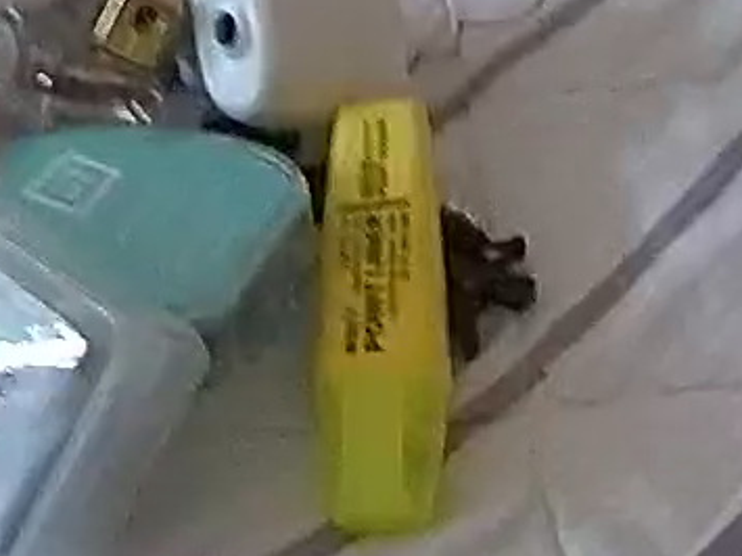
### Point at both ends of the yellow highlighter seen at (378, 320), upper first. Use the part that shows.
(375, 99) and (383, 538)

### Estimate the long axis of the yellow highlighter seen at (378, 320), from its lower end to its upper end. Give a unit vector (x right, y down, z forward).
(0.00, -0.86, 0.51)

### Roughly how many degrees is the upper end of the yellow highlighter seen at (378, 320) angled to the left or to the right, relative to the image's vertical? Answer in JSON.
{"direction": "left", "degrees": 1}

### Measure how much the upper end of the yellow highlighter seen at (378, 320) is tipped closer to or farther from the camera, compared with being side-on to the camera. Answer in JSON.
{"direction": "farther", "degrees": 30}

